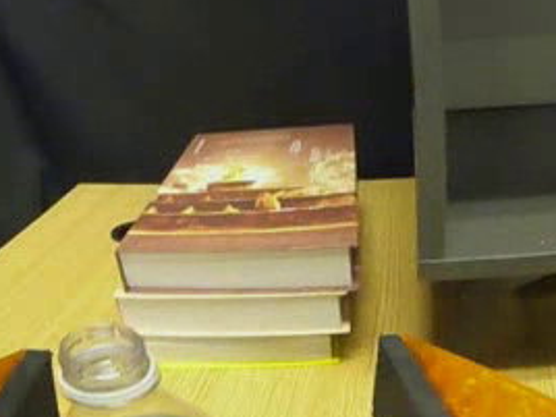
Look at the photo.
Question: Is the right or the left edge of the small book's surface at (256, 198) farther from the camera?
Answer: The left edge

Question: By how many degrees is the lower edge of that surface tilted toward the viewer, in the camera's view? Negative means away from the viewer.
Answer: 61

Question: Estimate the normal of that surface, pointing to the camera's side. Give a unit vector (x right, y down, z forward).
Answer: (-0.17, -0.85, -0.49)

